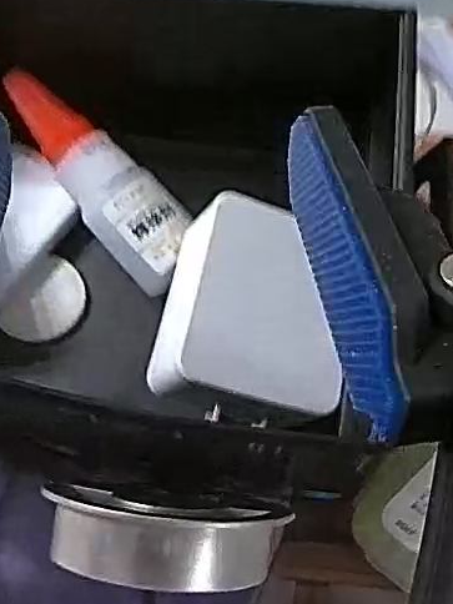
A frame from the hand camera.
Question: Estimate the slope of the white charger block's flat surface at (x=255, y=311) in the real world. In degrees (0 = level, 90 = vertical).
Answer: 18°

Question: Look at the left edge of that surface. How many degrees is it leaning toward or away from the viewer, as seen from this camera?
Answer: 18° toward the viewer

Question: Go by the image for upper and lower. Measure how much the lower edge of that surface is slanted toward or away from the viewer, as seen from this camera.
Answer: 21° toward the viewer

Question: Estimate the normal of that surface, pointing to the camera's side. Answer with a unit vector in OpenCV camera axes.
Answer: [0.26, -0.35, -0.90]

